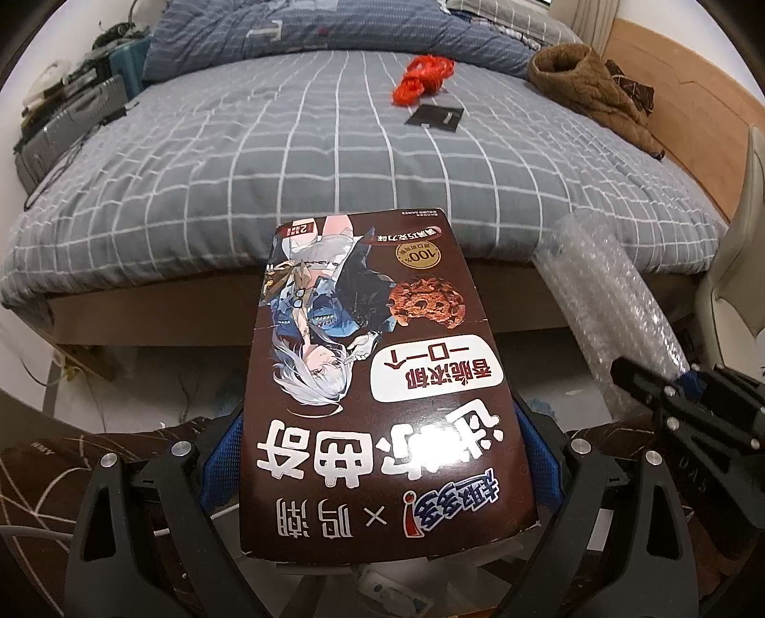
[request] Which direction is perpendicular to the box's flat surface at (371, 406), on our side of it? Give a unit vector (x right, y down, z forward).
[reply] (-0.02, -0.60, -0.80)
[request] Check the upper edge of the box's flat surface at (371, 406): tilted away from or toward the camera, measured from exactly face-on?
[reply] away
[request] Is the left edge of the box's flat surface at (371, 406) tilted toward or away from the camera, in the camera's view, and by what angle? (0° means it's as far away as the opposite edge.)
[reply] away by 3°
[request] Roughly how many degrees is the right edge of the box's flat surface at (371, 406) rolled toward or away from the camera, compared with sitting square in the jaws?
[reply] toward by 3°
